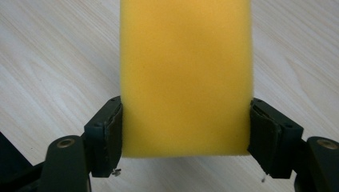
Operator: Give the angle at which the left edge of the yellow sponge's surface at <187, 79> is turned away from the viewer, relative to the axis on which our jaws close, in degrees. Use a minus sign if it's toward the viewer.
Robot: 2
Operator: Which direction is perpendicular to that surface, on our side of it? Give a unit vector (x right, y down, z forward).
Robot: x=-0.02, y=0.03, z=-1.00
